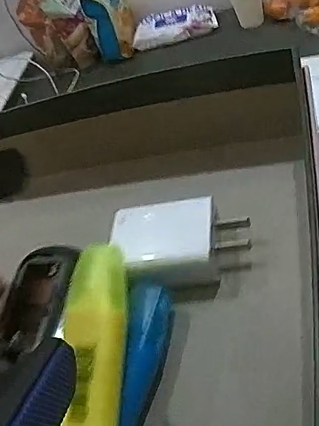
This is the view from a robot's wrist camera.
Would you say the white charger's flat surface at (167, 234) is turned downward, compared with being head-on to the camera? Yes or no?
no
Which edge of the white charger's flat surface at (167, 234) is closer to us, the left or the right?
the right edge
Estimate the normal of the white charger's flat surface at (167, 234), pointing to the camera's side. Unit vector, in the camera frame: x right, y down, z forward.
[-0.32, -0.60, -0.73]
